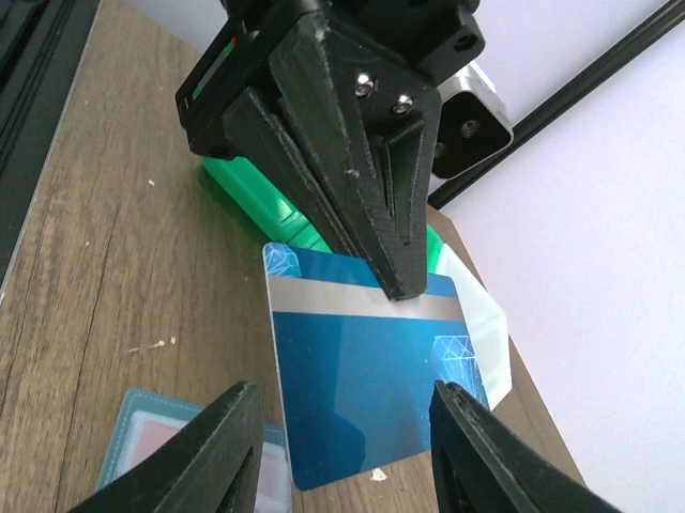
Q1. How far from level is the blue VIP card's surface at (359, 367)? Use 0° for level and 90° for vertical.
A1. 15 degrees

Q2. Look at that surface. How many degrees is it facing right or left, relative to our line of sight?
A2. 46 degrees right

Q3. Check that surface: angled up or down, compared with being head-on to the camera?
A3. up

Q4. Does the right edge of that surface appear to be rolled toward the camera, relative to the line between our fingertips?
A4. no

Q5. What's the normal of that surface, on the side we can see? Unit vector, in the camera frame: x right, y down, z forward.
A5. [0.68, -0.36, -0.64]

